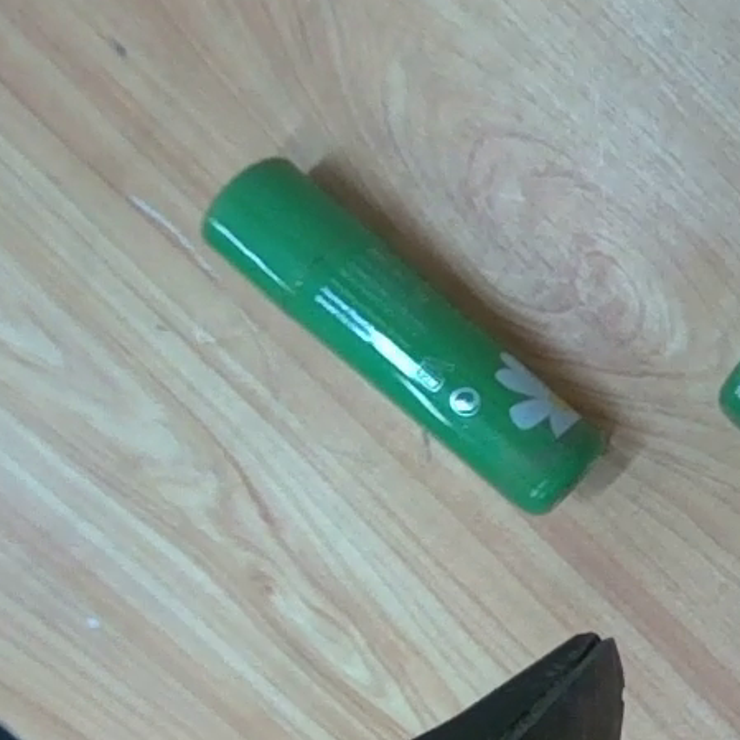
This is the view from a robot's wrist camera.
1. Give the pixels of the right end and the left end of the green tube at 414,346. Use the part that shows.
574,487 and 228,183
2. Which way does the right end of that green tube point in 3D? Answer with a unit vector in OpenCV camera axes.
[0.70, 0.65, -0.30]
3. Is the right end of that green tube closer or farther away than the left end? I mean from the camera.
closer
